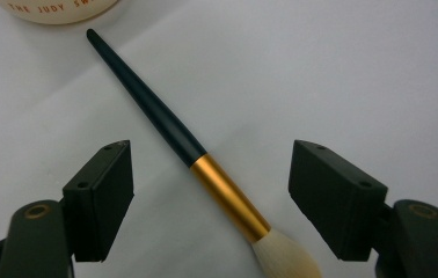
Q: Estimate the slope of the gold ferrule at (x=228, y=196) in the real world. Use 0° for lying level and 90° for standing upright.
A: 1°
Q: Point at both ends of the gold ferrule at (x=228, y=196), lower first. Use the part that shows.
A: (x=263, y=237) and (x=197, y=160)
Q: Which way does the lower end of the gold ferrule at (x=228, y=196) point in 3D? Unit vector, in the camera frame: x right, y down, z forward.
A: x=0.66, y=0.74, z=-0.13
